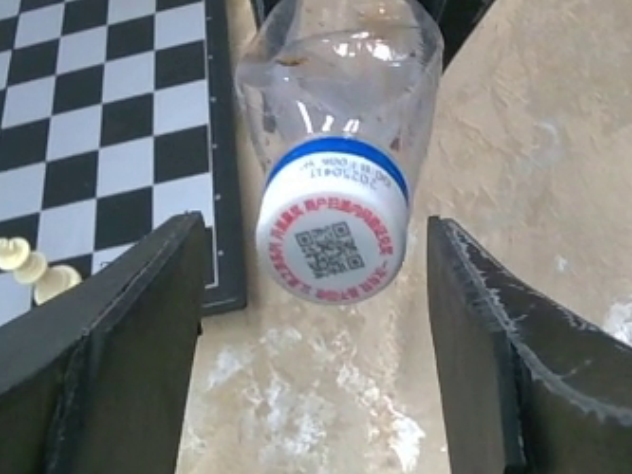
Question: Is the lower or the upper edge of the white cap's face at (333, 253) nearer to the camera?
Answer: the upper edge

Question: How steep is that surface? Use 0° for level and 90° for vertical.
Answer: 60°

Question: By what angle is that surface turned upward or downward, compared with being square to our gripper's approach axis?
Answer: upward by 23°

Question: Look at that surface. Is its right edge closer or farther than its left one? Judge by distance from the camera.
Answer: closer

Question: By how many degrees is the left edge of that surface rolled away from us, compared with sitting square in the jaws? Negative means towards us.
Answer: 6

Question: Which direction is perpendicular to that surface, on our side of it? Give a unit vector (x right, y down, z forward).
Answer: [-0.13, 0.56, -0.82]

